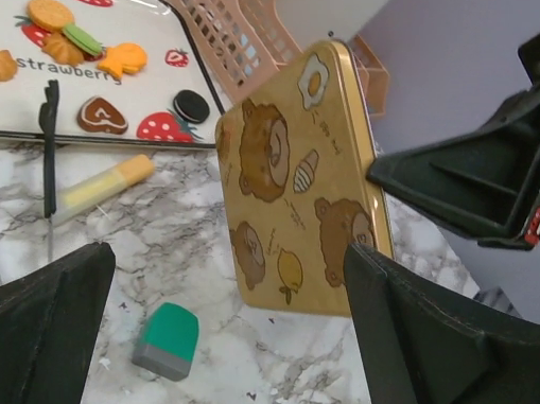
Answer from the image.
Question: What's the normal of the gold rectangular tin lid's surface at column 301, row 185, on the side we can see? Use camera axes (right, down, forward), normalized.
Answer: x=-0.80, y=0.11, z=-0.59

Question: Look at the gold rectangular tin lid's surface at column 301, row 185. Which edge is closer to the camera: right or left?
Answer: Right

